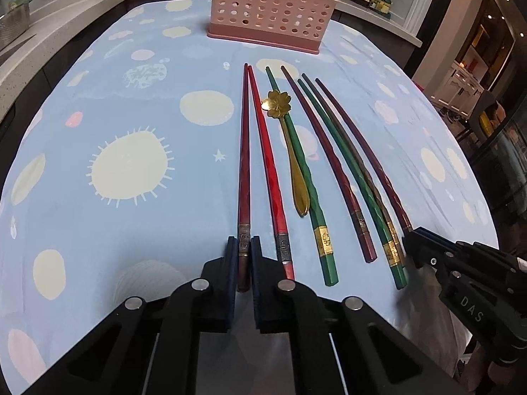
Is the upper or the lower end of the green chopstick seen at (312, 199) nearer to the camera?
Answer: Lower
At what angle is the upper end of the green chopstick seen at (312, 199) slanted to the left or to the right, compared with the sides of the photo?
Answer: Left by 15 degrees
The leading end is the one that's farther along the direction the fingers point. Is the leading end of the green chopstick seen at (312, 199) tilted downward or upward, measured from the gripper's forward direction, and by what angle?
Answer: Up by 44 degrees
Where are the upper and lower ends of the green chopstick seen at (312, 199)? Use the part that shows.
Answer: (286, 114) and (332, 285)
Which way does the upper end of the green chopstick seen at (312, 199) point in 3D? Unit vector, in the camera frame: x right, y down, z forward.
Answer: x=-0.14, y=-0.88, z=0.45
